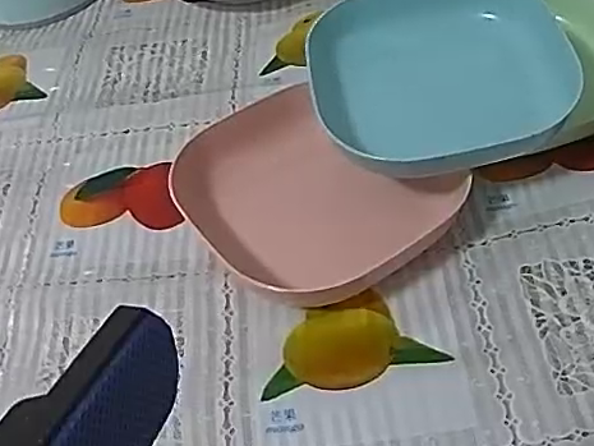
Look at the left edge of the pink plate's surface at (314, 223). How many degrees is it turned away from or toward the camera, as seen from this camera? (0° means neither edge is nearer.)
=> away by 15°
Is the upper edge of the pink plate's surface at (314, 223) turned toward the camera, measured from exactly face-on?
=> nope
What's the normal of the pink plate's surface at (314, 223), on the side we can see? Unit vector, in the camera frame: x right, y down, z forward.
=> [-0.22, -0.62, -0.75]
